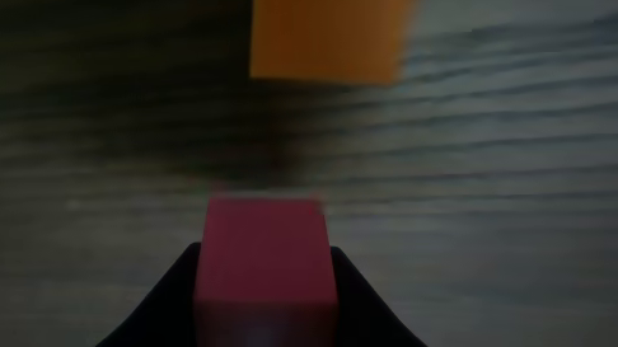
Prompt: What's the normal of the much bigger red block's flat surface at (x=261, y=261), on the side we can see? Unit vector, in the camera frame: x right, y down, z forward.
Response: (0.11, -0.80, -0.59)

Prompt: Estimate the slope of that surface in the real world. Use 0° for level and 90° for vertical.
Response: 88 deg

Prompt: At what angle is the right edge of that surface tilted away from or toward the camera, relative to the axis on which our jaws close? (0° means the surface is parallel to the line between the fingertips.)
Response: Away by 4 deg

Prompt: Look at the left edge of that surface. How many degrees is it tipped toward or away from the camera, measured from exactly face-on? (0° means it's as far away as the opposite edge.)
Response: Toward by 4 deg

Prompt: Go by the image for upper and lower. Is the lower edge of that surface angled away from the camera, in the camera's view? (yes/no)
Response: No

